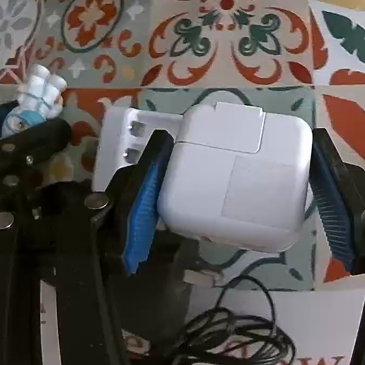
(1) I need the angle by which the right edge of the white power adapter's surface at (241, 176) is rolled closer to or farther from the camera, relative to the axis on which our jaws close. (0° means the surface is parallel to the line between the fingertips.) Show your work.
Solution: Normal (right, down, forward): [-0.16, -0.26, -0.95]
Line between the fingertips: [0.99, 0.03, -0.16]
Result: Closer by 1°.
